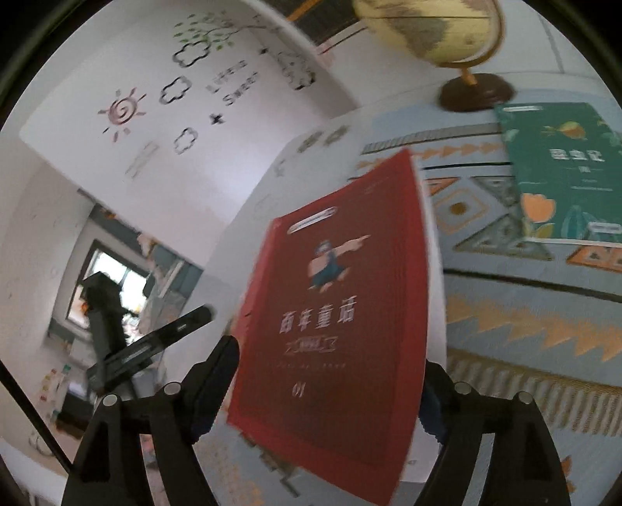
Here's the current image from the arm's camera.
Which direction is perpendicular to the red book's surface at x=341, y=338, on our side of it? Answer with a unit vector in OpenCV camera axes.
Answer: (-0.68, -0.51, -0.53)
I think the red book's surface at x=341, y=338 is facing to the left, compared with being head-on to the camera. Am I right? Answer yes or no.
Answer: Yes.
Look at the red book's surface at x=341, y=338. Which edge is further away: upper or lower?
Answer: The upper edge.
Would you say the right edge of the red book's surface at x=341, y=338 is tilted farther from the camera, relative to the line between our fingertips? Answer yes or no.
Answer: No.
